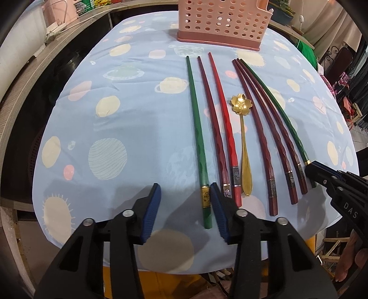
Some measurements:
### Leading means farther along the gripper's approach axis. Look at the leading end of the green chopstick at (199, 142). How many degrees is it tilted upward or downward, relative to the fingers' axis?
Up by 54°

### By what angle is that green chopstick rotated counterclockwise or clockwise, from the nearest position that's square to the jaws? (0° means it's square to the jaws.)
CCW by 5°

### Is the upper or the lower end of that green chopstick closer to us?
Lower

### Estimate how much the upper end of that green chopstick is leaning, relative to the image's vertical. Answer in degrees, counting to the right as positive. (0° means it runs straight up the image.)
-7

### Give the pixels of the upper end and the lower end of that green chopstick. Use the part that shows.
(187, 56) and (208, 228)

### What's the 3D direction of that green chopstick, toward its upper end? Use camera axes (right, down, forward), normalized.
x=-0.07, y=-0.93, z=0.36

